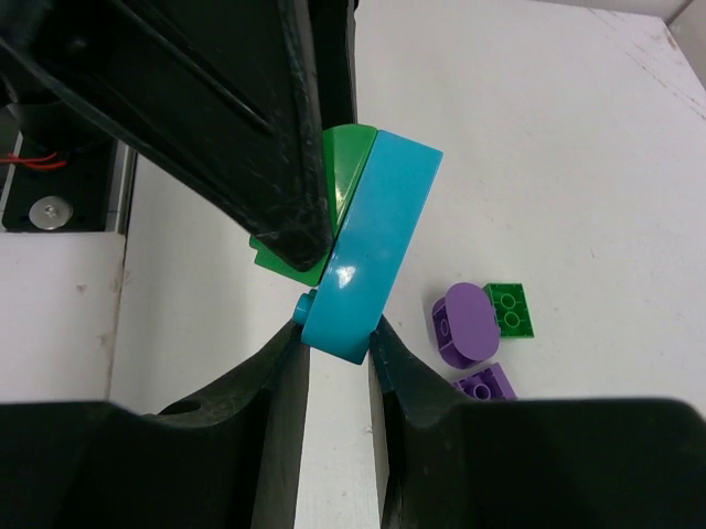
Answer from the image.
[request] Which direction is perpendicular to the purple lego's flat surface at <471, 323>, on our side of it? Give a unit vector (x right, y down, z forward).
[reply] x=0.17, y=-0.44, z=-0.88
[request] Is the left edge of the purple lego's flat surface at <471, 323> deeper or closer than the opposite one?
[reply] Closer.
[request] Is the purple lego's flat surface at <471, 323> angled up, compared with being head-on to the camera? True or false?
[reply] True.
